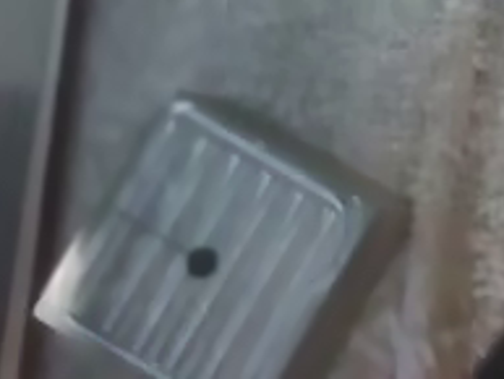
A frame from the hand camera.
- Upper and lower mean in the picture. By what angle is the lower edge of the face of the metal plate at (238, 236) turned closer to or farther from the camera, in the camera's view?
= Farther by 3 deg.
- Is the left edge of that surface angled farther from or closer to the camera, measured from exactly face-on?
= Farther.
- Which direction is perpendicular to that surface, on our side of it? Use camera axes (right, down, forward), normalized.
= x=-0.35, y=0.02, z=-0.94
